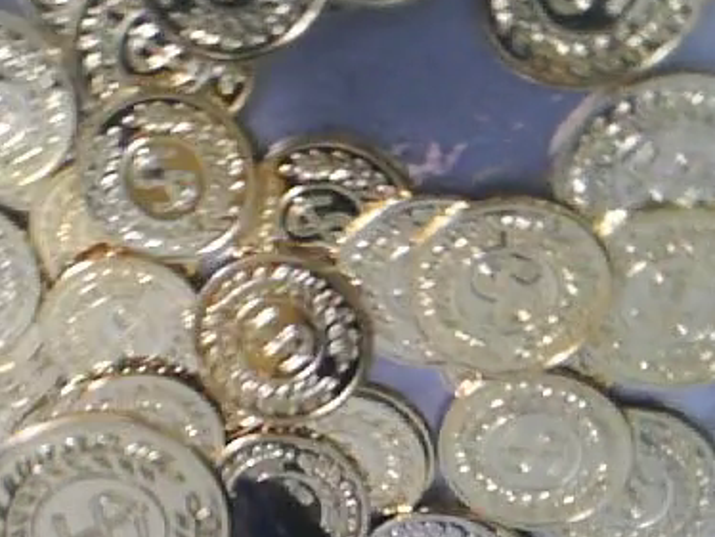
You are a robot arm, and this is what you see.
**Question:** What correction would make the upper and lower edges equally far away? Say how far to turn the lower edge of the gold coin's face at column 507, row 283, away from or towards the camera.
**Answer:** Turn it 21° towards the camera

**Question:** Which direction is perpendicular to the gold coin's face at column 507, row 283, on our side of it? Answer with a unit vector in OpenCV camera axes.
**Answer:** x=-0.01, y=0.34, z=-0.94

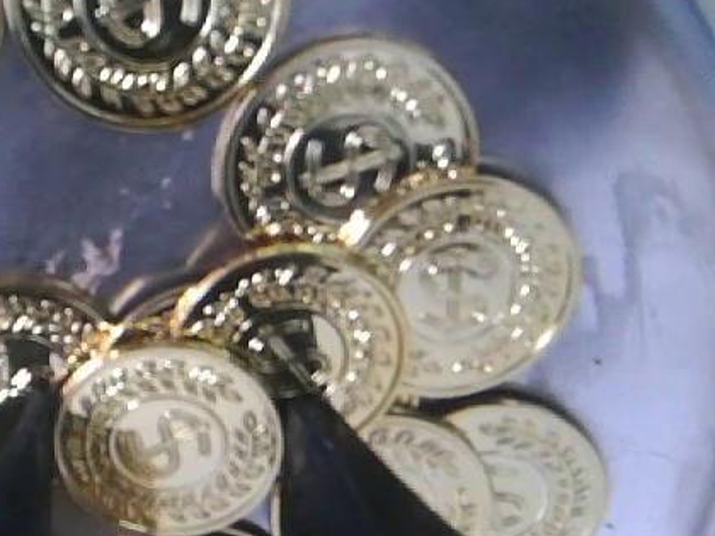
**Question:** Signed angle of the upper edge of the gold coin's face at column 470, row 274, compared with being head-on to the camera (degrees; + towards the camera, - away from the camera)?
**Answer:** 24

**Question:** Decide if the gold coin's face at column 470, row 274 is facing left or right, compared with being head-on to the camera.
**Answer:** Right

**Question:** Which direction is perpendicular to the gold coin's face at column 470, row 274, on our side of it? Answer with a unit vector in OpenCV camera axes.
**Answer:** x=0.24, y=0.38, z=-0.89

